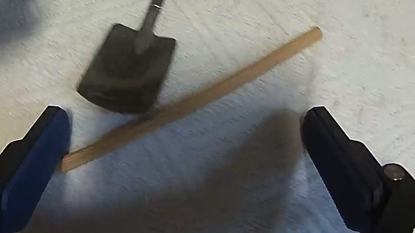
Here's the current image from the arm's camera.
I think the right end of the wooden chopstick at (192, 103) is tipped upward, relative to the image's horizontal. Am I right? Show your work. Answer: Ends: right (321, 31); left (58, 164)
Result: yes
